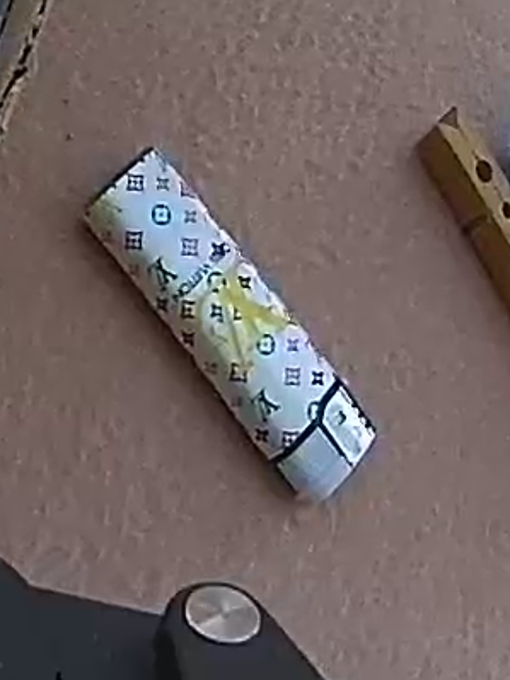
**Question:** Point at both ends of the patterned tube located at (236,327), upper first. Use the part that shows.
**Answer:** (117,176) and (345,483)

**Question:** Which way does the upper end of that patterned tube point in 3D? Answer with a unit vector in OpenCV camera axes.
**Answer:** x=-0.63, y=-0.77, z=-0.11

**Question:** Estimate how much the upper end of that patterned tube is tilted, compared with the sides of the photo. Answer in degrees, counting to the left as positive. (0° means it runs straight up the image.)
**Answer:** 37

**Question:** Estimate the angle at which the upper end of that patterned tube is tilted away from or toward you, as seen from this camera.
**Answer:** 5 deg toward me

